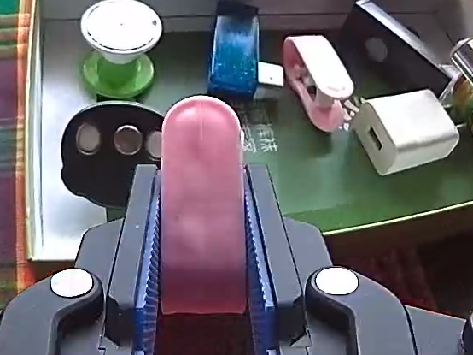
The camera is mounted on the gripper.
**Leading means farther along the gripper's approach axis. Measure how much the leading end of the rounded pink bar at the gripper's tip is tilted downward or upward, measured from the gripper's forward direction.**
47° up.

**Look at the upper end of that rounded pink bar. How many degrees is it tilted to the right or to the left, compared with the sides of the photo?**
3° left.

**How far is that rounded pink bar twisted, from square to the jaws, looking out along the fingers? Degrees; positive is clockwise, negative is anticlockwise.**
-3

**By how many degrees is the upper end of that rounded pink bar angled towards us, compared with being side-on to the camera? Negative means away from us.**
-10

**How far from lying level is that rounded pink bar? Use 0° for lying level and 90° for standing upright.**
18°.

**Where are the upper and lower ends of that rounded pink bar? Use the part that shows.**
[197, 96] and [207, 314]

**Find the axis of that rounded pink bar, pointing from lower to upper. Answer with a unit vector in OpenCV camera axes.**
x=-0.07, y=-0.97, z=0.22

